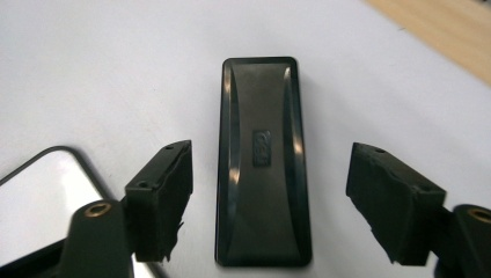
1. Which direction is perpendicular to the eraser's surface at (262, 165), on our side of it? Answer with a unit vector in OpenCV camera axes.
(-0.06, -0.28, -0.96)
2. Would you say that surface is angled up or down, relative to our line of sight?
up
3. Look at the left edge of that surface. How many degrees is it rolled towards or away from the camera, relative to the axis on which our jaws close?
4 degrees away
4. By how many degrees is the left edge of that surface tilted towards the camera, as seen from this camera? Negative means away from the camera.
0
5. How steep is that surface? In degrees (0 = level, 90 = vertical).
2 degrees
